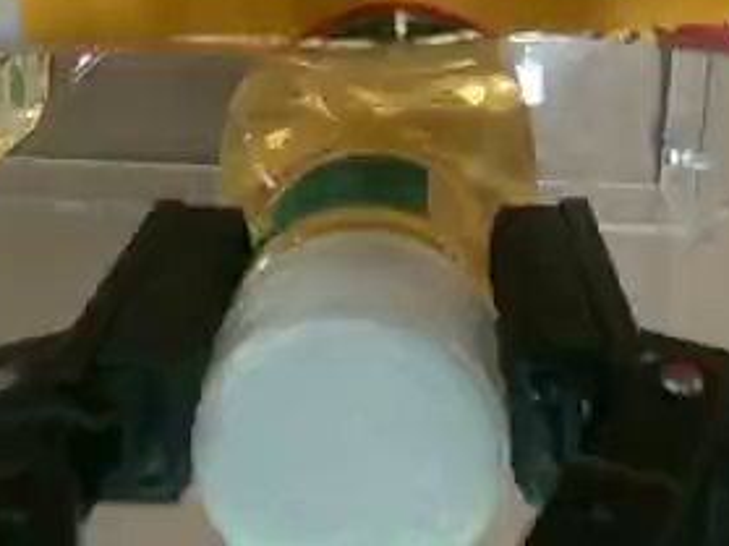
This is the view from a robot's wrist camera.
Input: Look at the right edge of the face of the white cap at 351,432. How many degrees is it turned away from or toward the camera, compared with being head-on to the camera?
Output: Toward by 2 deg.
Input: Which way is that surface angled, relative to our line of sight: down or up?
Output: Down.
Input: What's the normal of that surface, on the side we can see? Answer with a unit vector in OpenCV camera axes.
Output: x=-0.02, y=0.43, z=-0.90
